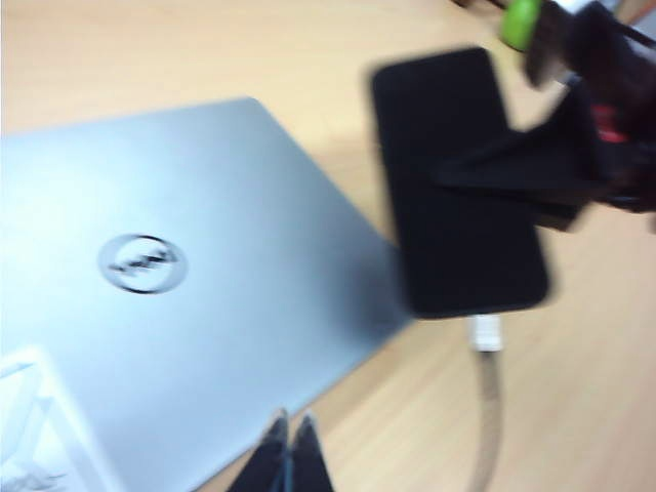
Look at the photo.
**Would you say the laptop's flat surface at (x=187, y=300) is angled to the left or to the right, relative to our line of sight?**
right

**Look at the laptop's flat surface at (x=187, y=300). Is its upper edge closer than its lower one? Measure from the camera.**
no

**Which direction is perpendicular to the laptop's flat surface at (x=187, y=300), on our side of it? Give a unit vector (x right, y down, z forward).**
[0.36, -0.59, -0.72]

